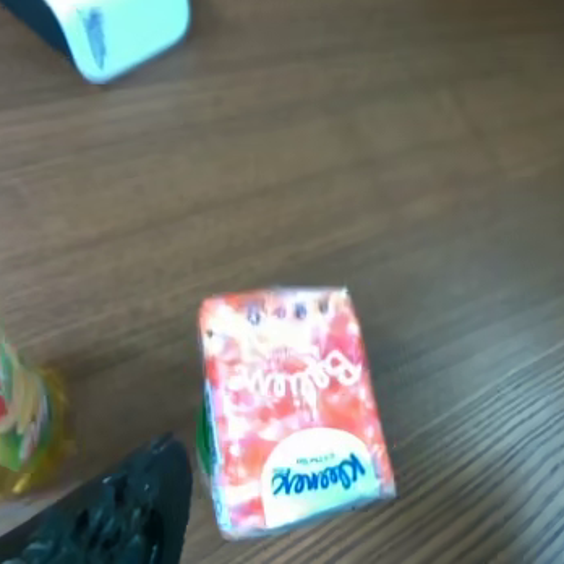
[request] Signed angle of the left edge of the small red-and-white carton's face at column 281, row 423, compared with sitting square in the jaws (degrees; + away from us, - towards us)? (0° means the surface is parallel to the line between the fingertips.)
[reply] -20
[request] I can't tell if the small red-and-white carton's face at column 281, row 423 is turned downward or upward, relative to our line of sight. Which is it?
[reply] upward
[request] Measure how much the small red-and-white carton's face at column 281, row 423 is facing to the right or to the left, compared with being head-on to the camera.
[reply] 9° to the right
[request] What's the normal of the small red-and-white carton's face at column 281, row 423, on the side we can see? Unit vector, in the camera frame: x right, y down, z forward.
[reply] x=0.16, y=-0.43, z=-0.89
